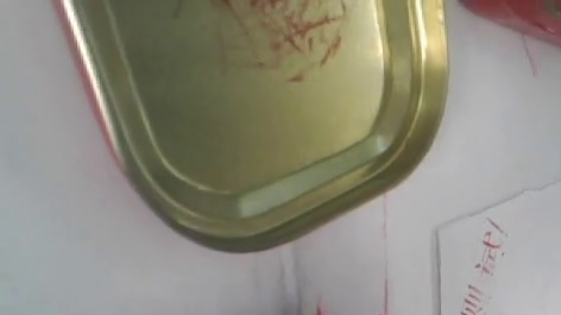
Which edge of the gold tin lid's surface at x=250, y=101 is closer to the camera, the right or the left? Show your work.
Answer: Normal (right, down, forward): (0.64, 0.00, -0.77)
Result: left
